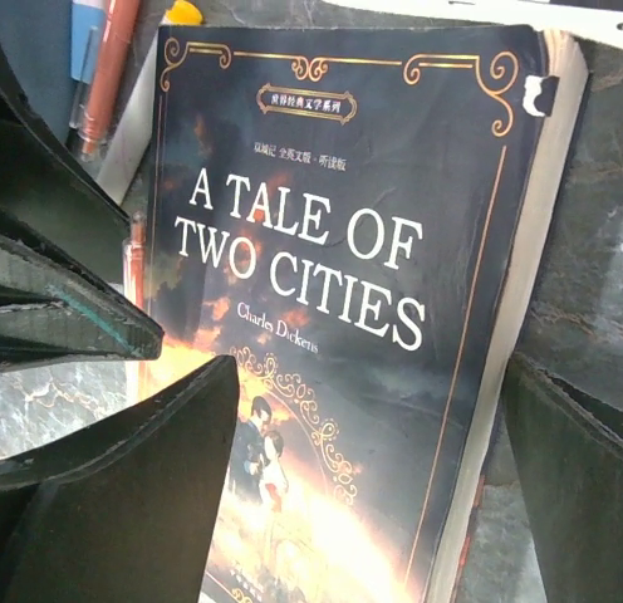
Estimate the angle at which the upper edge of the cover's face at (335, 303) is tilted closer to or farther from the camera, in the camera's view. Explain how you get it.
Normal (right, down, forward): (-0.66, 0.09, -0.74)
Result: Closer by 7°
